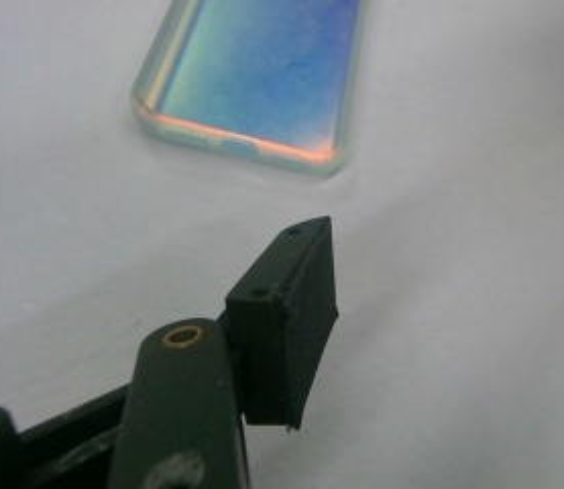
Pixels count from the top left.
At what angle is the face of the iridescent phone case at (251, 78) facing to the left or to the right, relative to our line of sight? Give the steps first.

Normal (right, down, forward): (0.04, -0.40, -0.92)
Result: 2 degrees right.

